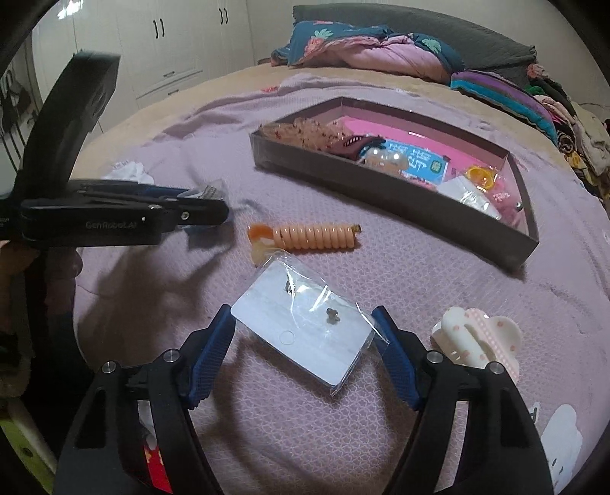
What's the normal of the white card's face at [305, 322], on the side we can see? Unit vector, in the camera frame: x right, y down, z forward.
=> x=0.05, y=-0.57, z=-0.82
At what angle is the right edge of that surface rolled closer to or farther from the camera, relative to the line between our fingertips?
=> 2 degrees farther from the camera
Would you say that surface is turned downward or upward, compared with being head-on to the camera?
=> Upward
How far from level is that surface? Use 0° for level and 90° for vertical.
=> 8 degrees
